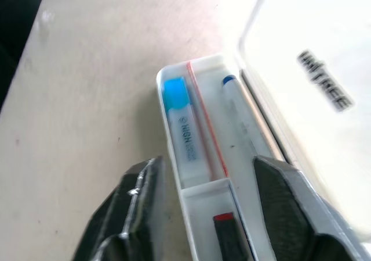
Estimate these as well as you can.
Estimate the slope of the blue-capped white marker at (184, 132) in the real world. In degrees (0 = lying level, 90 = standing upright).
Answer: 8 degrees
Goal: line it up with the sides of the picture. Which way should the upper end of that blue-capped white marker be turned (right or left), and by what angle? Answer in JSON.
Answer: {"turn": "right", "degrees": 14}
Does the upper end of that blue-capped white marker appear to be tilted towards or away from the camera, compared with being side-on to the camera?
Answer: Away
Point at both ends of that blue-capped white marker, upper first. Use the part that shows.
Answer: (170, 79) and (197, 184)
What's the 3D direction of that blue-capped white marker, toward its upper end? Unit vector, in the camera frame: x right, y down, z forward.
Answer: (-0.22, -0.87, 0.44)
